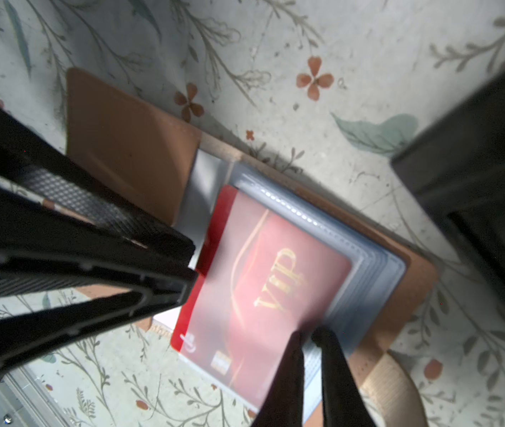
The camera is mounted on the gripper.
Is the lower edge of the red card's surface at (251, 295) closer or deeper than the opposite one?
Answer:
deeper
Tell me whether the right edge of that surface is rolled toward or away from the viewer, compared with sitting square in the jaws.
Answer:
toward the viewer
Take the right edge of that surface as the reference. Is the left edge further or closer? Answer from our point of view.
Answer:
further
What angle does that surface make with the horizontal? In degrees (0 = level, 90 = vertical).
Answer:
6 deg
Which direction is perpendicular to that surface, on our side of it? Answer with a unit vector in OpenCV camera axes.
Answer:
[-0.44, 0.19, -0.88]
